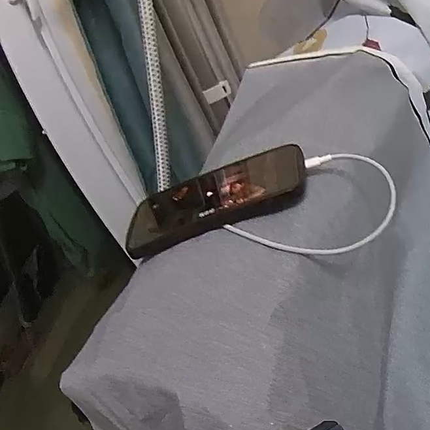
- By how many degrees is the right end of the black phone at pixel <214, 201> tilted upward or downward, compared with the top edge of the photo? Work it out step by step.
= Ends: right <307, 166>; left <124, 241>
Result: 22° up
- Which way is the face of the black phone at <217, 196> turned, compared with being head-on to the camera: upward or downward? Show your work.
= Normal (right, down, forward): x=-0.40, y=-0.75, z=-0.52
Result: Up
